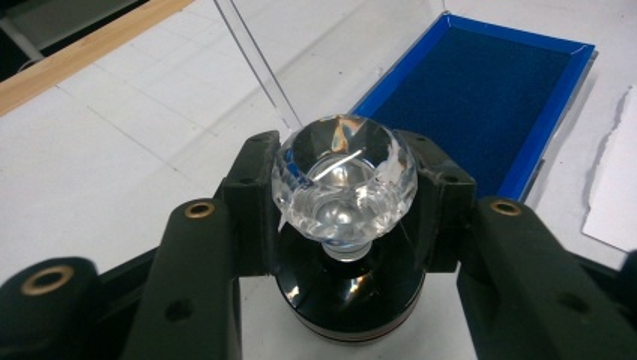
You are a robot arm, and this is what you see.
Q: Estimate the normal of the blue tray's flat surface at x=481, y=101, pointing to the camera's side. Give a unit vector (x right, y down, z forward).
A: (-0.12, -0.58, -0.81)
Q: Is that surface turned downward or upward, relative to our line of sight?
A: Upward
